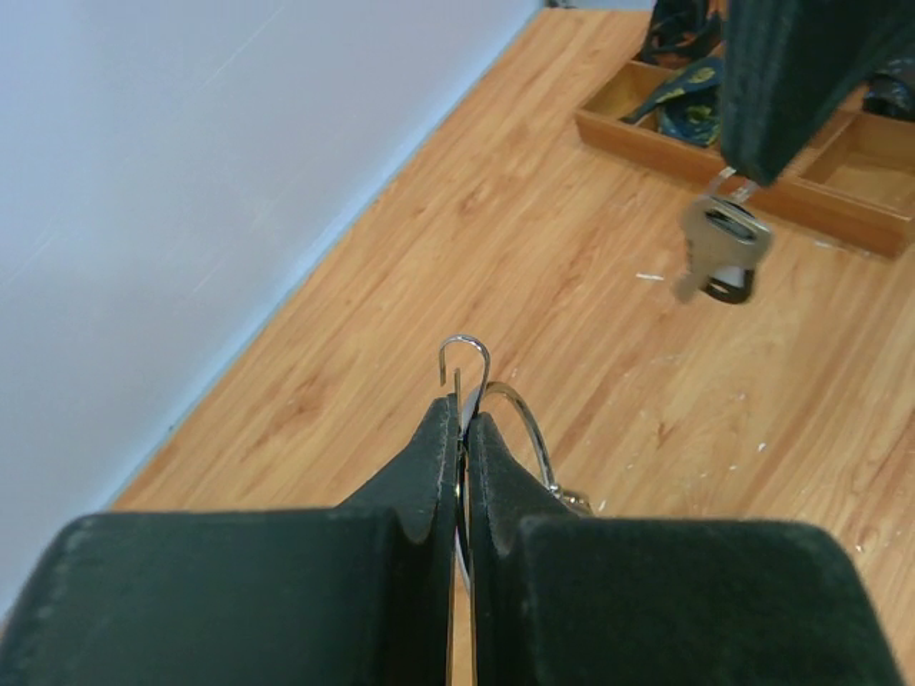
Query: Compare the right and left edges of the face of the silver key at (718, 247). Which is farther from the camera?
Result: Left.
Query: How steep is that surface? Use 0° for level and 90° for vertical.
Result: 90 deg.
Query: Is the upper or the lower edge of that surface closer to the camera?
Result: Upper.
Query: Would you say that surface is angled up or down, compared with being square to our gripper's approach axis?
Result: Down.
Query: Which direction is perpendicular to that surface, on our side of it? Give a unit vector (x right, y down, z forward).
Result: (-0.59, 0.79, -0.19)
